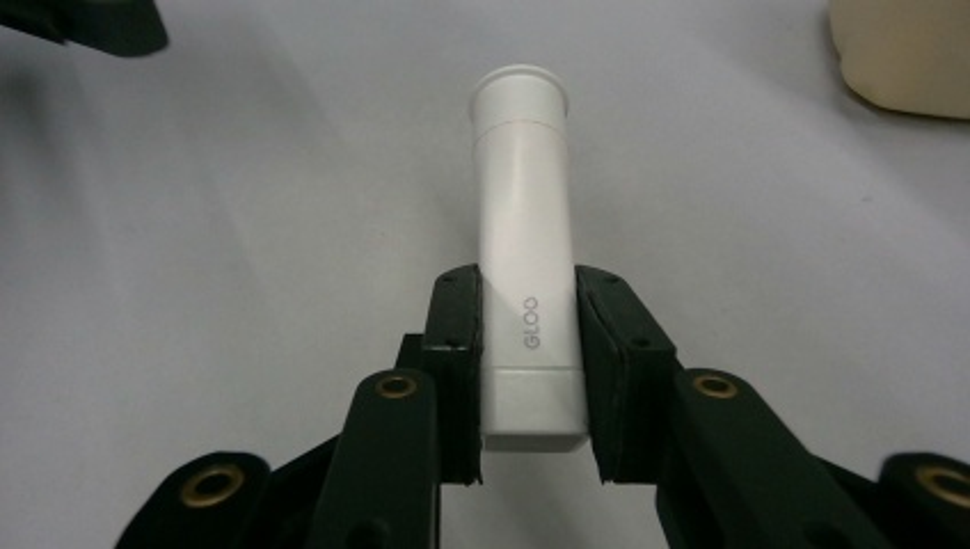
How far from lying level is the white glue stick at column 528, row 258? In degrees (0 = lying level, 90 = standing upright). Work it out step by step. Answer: Ends: upper column 523, row 64; lower column 531, row 449
Axis, lower to upper (right, down, forward): (0.02, -0.91, 0.40)
Up: (-0.02, -0.50, -0.87)
Result: 6 degrees
